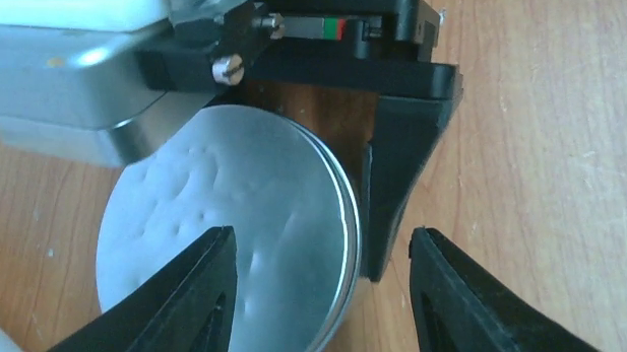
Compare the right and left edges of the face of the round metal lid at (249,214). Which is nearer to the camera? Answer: Right.
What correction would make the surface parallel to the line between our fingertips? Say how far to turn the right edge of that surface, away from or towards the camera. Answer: Turn it 14 deg away from the camera.
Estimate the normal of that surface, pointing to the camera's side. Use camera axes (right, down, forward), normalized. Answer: (-0.27, -0.15, -0.95)
